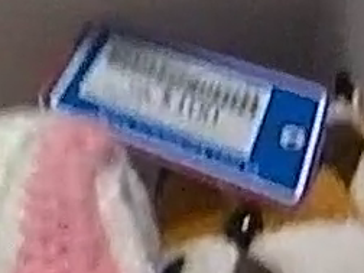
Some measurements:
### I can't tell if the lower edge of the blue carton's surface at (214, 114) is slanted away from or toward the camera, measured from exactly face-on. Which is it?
Toward the camera

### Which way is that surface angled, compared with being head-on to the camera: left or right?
Right

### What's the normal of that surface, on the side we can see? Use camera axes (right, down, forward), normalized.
x=0.11, y=-0.75, z=-0.65

